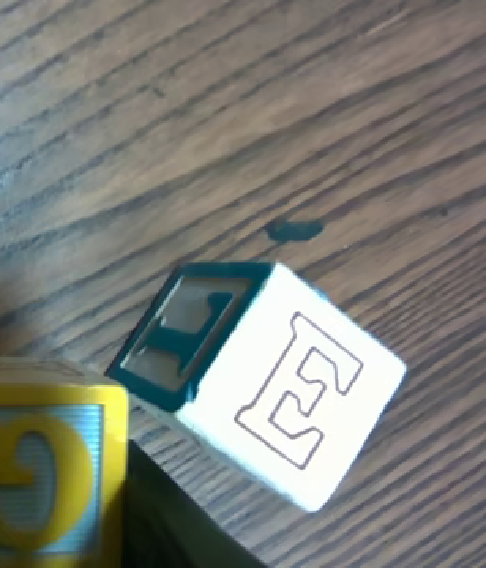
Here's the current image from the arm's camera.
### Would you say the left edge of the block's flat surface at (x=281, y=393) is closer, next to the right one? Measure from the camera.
Yep.

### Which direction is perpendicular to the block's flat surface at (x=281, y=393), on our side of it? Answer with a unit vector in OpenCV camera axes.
(0.58, 0.00, -0.81)

